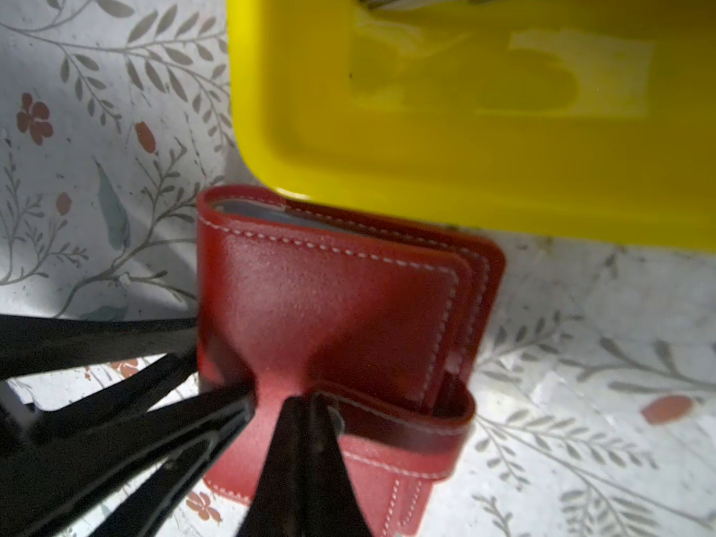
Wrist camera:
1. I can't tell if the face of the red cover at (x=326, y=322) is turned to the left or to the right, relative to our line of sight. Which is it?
to the left
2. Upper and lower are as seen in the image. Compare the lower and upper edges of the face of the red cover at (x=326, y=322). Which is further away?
the lower edge
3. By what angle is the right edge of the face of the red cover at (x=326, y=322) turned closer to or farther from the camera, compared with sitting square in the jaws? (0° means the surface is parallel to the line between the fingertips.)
14 degrees closer to the camera
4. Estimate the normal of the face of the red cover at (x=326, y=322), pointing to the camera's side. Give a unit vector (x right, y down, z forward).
x=-0.12, y=0.39, z=-0.91
